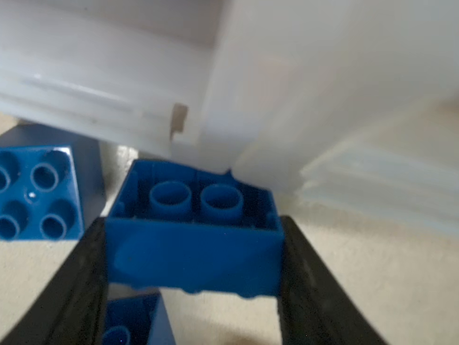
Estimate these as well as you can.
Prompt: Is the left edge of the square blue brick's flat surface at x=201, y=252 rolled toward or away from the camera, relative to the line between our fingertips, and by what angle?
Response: 4 degrees away from the camera

